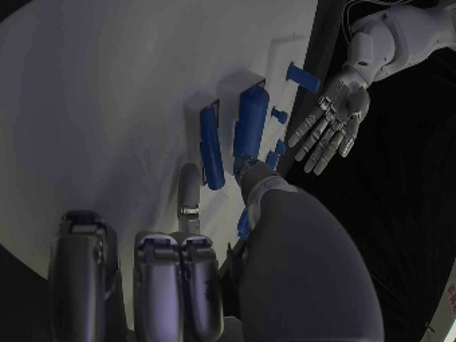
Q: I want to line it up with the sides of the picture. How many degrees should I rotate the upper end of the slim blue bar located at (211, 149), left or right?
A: Turn it 8° right.
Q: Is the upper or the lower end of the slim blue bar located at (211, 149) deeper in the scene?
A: The lower end.
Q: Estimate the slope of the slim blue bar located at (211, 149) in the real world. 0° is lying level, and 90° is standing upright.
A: 11°.
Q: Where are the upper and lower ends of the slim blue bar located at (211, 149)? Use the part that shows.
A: (205, 107) and (216, 190)
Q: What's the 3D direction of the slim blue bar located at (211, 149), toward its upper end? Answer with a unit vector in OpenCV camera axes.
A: [-0.08, -0.81, -0.59]
